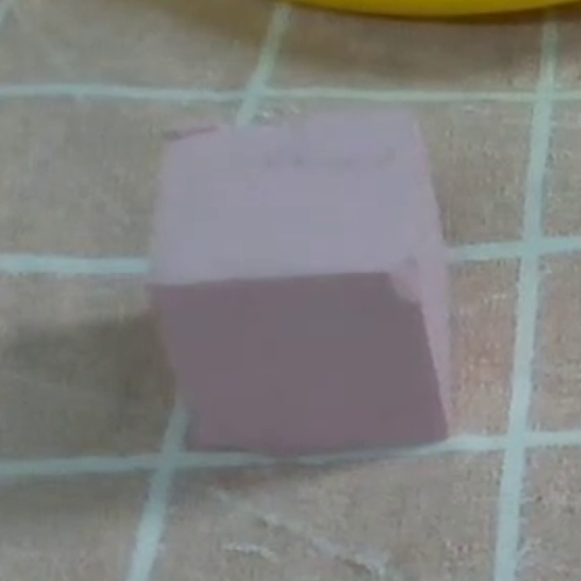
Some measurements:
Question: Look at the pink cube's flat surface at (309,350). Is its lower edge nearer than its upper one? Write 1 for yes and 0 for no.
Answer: 0

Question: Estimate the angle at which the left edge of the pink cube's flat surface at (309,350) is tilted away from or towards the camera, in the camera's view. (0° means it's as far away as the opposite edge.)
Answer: 8 degrees away

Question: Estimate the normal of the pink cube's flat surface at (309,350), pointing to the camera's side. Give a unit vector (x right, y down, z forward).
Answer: x=-0.11, y=0.68, z=-0.72

